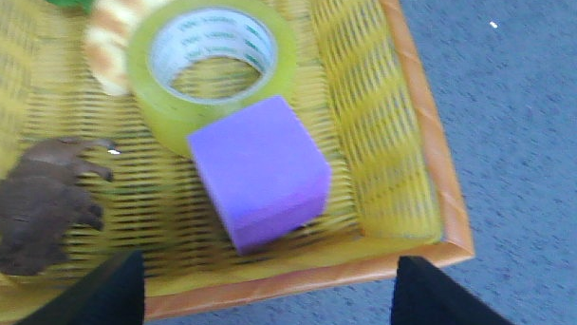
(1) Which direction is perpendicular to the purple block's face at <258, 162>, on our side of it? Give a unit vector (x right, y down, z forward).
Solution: (0.00, -0.50, -0.87)
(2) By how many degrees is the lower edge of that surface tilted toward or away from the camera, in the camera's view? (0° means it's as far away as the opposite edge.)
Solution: Toward the camera by 30 degrees.
